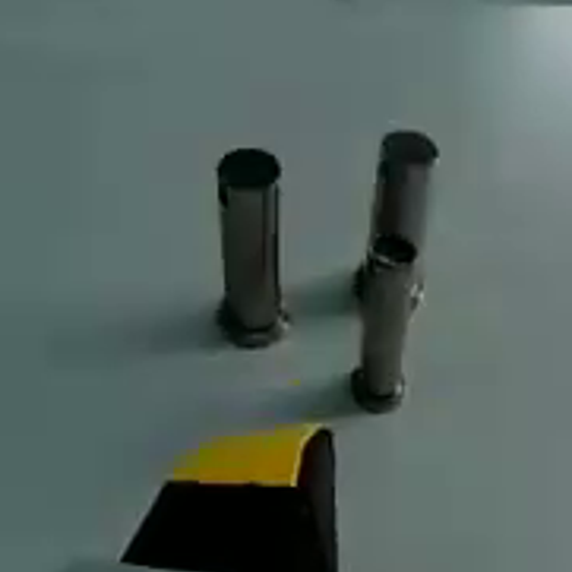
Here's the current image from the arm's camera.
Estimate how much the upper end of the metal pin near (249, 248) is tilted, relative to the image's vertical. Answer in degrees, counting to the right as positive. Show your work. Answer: Ends: upper (249, 149); lower (254, 346)
Result: -1
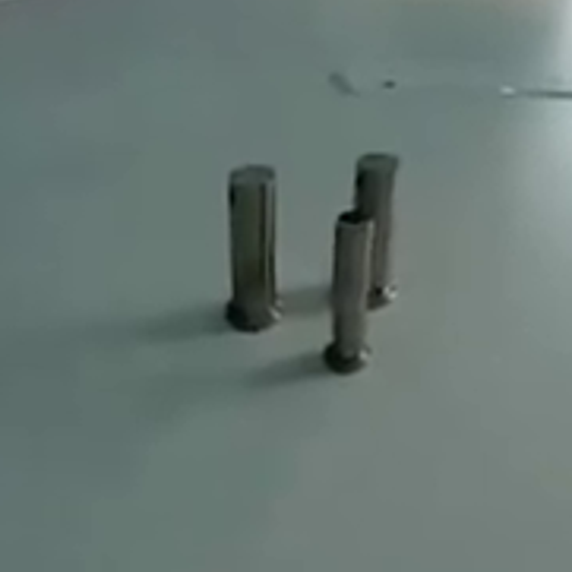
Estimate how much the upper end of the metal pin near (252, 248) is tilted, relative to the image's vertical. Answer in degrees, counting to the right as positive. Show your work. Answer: Ends: upper (252, 166); lower (254, 330)
Result: -1
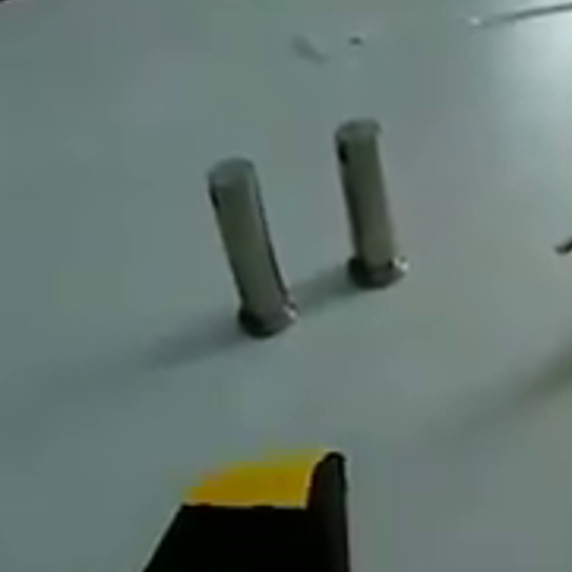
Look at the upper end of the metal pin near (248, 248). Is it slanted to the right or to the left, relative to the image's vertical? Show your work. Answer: Ends: upper (228, 159); lower (273, 335)
Result: left
